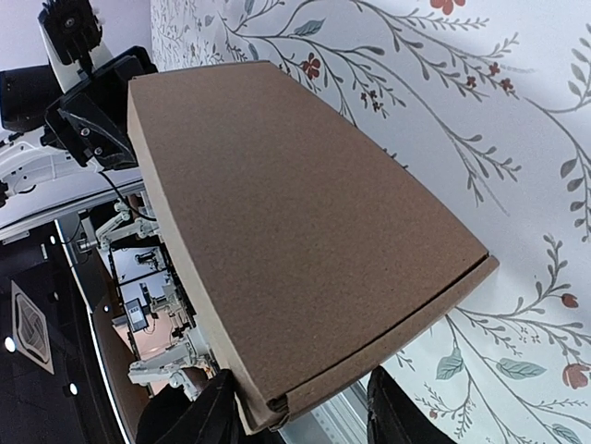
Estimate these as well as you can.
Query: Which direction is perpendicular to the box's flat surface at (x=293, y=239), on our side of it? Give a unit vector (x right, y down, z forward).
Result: x=0.11, y=-0.65, z=-0.76
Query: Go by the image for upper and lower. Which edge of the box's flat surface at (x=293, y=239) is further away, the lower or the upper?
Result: The upper edge
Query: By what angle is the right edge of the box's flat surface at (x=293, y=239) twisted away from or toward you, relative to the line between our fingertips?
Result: 7 deg away from me
